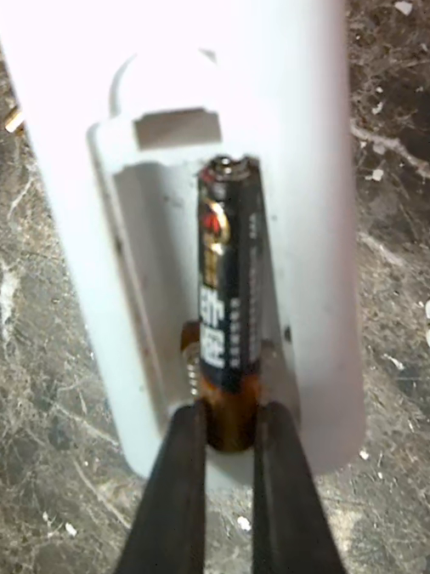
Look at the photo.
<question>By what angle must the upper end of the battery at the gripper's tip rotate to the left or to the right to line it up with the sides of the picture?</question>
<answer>0 degrees</answer>
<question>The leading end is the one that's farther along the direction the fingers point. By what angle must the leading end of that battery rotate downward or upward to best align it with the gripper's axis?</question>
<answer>turn it downward by 71 degrees</answer>
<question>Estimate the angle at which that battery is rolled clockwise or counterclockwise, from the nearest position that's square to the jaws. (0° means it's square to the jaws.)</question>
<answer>0 degrees</answer>
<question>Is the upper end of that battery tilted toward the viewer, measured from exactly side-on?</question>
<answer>yes</answer>
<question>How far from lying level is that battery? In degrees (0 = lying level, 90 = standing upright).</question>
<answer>11 degrees</answer>
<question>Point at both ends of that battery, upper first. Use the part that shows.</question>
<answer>(229, 156) and (230, 451)</answer>
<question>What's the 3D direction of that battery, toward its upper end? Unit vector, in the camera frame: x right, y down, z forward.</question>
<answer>(-0.01, -0.91, -0.41)</answer>
